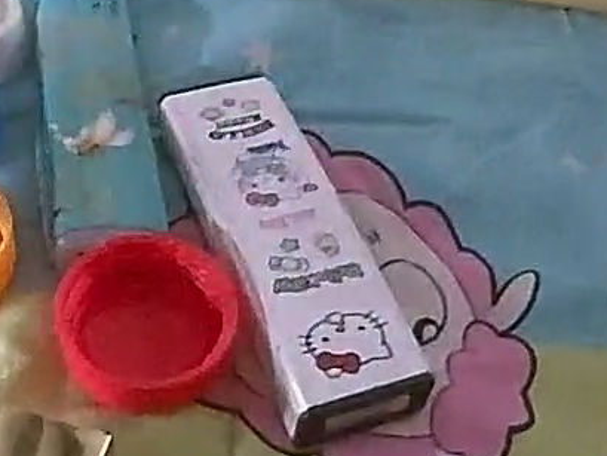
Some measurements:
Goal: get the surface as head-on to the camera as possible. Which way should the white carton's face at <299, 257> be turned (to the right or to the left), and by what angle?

Turn it 8 degrees left.

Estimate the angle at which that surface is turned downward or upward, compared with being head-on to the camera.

39 degrees up.

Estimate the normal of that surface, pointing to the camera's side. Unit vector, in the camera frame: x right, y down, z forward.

x=0.11, y=-0.65, z=-0.75

